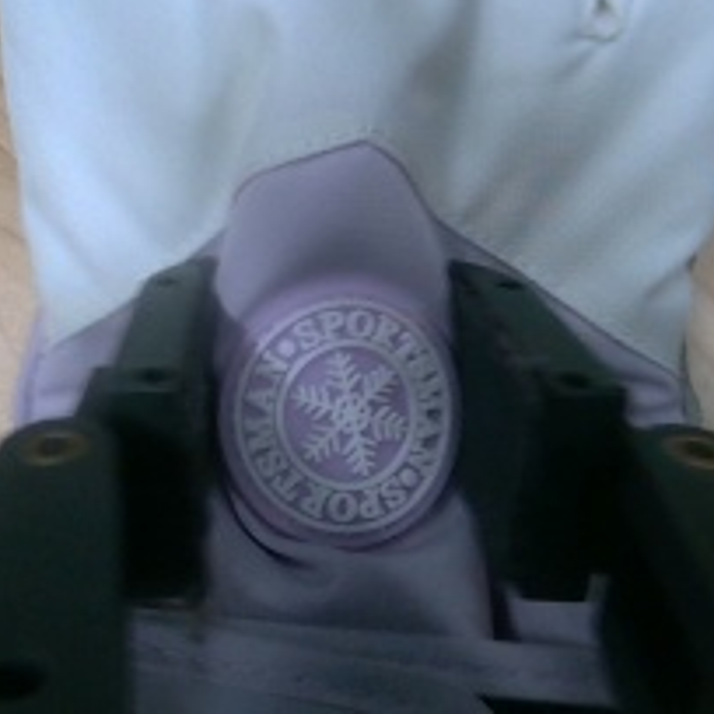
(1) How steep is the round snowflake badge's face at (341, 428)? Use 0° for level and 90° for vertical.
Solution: 10°
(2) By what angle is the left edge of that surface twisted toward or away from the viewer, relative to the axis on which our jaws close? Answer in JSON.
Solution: {"direction": "toward", "degrees": 1}
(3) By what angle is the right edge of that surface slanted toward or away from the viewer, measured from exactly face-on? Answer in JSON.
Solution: {"direction": "away", "degrees": 7}
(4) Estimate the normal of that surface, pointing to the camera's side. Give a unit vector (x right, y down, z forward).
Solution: [0.15, 0.01, -0.99]
